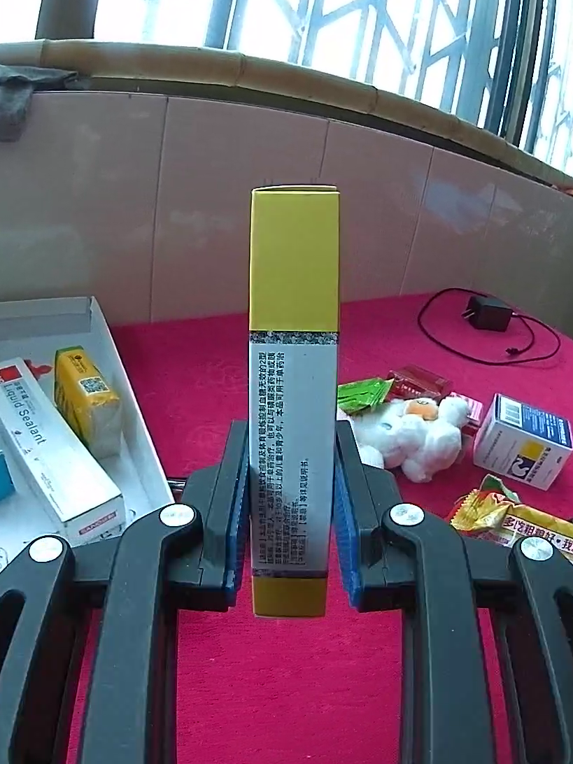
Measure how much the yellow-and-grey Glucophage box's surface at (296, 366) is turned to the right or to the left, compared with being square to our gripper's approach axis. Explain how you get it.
Normal (right, down, forward): x=-0.04, y=0.16, z=-0.99
Fingers: x=-0.01, y=-0.37, z=0.93
Result: 3 degrees left
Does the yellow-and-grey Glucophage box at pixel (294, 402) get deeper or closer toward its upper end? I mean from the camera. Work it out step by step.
Ends: upper (300, 185); lower (286, 617)
Axis, lower to upper (right, down, forward): x=0.03, y=-0.99, z=-0.17
Result: Closer
